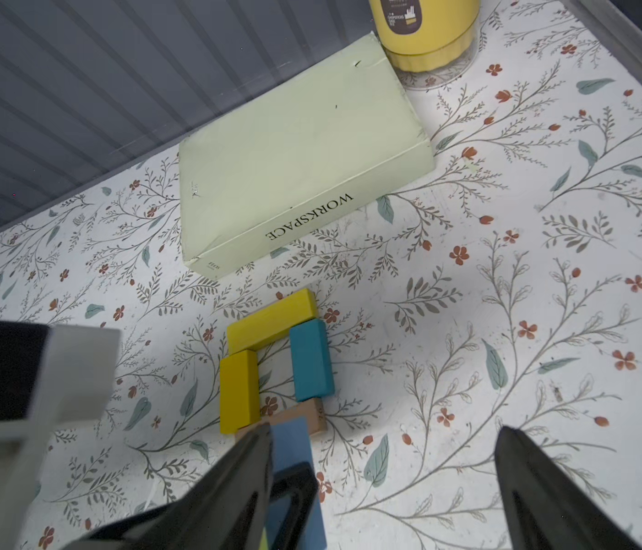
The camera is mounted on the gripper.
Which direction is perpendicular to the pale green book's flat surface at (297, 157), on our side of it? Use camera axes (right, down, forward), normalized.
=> x=-0.45, y=-0.35, z=-0.82
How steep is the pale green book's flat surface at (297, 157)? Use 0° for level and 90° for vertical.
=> 1°
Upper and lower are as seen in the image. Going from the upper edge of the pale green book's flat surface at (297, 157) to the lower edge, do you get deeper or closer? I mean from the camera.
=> closer
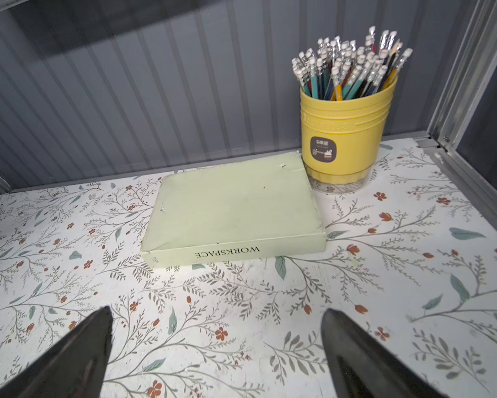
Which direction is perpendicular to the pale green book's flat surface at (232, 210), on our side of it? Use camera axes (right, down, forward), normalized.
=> x=-0.15, y=-0.70, z=-0.70
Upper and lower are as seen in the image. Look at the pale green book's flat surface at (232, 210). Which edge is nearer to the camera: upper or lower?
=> lower
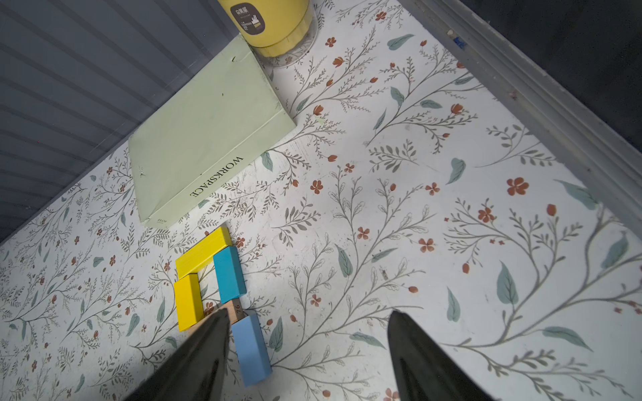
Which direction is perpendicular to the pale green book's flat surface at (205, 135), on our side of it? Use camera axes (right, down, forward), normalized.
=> x=-0.33, y=-0.24, z=-0.91
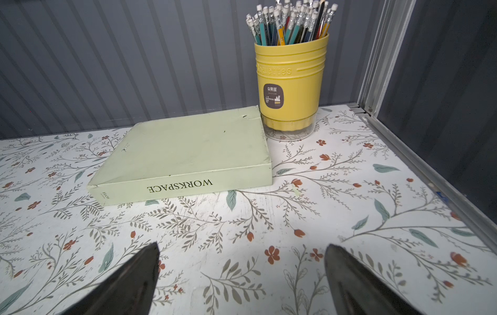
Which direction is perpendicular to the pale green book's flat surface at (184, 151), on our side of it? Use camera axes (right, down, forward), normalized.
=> x=-0.10, y=-0.78, z=-0.62
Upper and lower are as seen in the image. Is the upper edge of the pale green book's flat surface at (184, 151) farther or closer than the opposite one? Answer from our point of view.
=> farther
